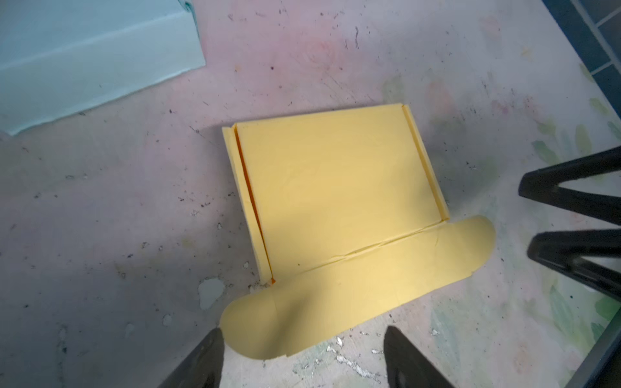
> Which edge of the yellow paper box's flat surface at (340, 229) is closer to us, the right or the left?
the left edge
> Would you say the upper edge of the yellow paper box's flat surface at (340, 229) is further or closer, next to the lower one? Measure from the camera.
further
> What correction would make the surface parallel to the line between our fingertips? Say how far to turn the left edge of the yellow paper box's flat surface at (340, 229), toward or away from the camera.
turn it away from the camera by 12°
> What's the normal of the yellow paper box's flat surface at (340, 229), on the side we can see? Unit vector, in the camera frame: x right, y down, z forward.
(0.26, -0.30, -0.92)
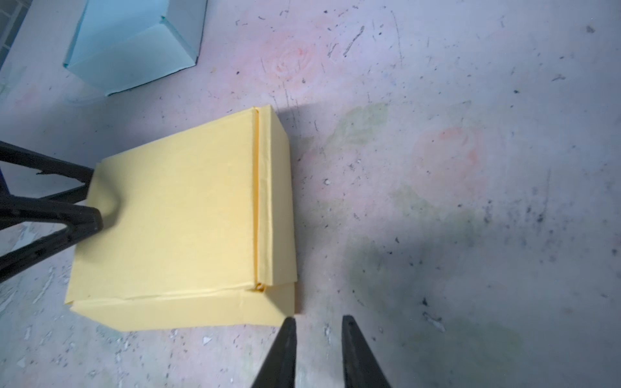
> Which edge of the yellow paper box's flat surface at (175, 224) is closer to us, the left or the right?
the right edge
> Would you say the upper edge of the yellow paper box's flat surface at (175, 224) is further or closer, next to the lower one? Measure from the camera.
further
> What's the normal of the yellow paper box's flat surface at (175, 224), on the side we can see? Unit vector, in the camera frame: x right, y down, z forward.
(-0.31, -0.28, -0.91)
